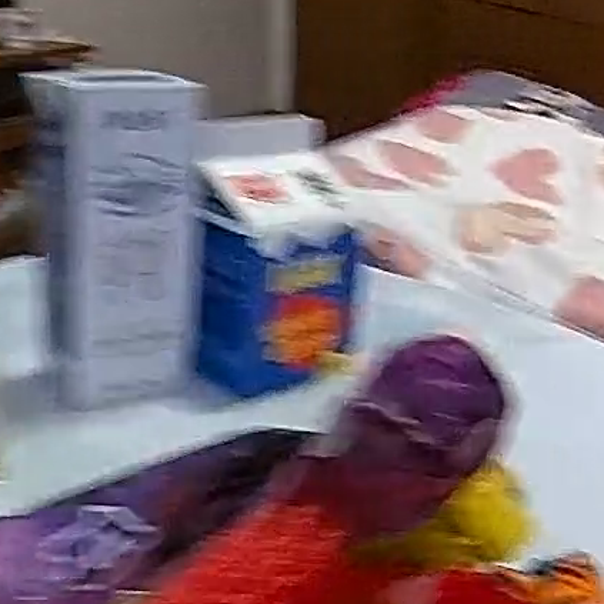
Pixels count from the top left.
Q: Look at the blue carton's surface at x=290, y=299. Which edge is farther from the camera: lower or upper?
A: lower
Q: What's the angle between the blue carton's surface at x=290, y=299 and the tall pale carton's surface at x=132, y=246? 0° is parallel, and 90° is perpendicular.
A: 9 degrees
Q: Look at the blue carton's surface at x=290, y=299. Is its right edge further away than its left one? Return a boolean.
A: true
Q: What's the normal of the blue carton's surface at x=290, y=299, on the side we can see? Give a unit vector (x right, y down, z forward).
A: x=0.71, y=0.31, z=-0.63
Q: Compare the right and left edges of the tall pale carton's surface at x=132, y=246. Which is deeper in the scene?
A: right
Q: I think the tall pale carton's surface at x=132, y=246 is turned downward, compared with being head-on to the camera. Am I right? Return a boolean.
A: true
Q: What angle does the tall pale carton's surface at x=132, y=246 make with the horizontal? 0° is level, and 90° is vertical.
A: 89 degrees
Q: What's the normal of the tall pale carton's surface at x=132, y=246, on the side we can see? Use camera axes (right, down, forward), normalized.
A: x=0.60, y=0.32, z=-0.73
